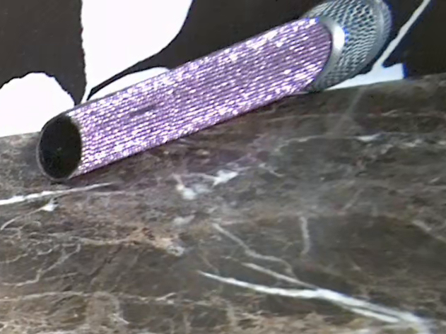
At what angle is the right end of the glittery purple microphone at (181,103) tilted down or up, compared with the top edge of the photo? Up by 21 degrees.
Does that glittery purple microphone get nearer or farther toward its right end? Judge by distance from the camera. Farther.
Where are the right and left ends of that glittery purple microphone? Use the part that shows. (393,21) and (37,159)
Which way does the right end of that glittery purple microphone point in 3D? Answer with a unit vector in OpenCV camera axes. [0.57, -0.19, 0.80]
